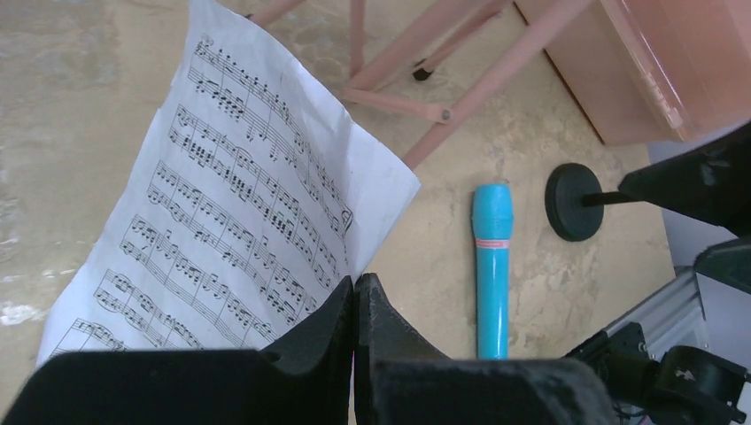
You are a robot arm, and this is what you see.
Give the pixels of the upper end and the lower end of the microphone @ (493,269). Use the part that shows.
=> (493,184) and (492,359)
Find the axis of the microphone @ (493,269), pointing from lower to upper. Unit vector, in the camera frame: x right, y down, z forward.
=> [0.00, -1.00, 0.00]
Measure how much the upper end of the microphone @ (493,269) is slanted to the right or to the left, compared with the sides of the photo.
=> 1 deg to the right
